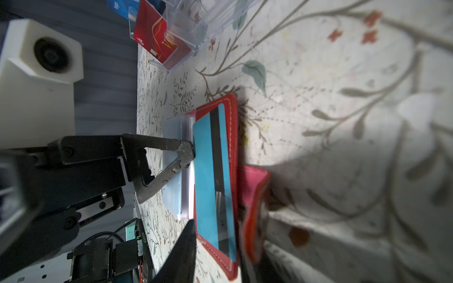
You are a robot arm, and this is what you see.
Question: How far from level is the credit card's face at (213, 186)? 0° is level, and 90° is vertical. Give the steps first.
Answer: Normal (right, down, forward): (-0.81, 0.00, -0.58)
Up: (-0.81, 0.00, -0.58)
Result: 0°

